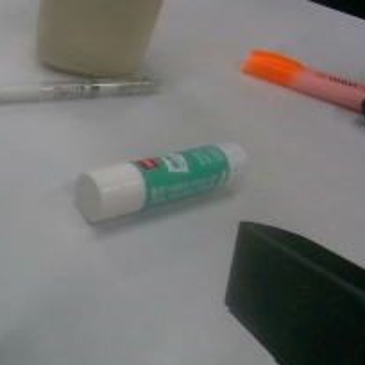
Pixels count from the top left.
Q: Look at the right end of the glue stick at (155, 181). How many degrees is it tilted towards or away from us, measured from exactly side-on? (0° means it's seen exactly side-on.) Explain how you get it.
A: Ends: right (246, 158); left (76, 200)
Axis, left to right (right, down, forward): (0.72, -0.19, 0.67)
Result: 40 degrees away from us
